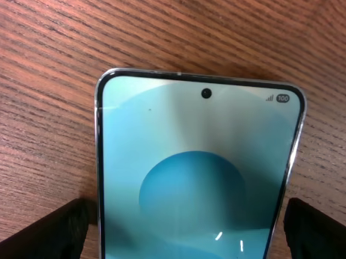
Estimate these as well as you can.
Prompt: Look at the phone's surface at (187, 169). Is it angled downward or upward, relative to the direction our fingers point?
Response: upward

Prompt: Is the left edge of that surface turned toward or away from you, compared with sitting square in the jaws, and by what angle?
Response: 3° toward me

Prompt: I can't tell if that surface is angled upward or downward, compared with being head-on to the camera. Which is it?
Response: downward

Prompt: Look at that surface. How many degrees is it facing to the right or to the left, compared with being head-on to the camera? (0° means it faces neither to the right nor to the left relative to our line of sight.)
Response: 3° to the right

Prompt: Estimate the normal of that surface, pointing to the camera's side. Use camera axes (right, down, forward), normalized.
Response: x=-0.01, y=0.31, z=-0.95

